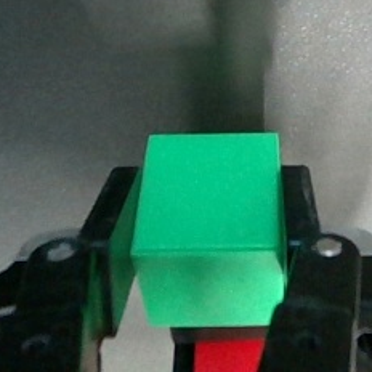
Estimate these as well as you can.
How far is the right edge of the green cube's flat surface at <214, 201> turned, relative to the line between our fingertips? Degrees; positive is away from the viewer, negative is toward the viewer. 0
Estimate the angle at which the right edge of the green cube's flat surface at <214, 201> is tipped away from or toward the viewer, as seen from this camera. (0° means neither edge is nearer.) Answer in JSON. {"direction": "toward", "degrees": 4}
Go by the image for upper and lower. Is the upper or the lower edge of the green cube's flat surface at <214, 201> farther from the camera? The upper edge
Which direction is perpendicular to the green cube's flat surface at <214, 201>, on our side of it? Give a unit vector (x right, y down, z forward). [-0.09, -0.65, -0.75]
